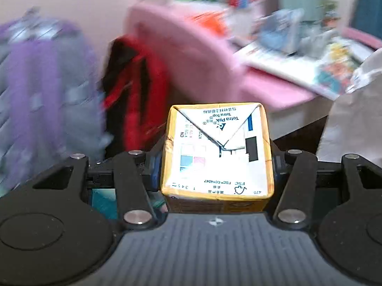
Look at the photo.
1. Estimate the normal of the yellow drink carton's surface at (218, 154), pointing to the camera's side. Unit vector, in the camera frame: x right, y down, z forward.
(-0.12, -0.46, -0.88)
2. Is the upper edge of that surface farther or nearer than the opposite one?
Farther
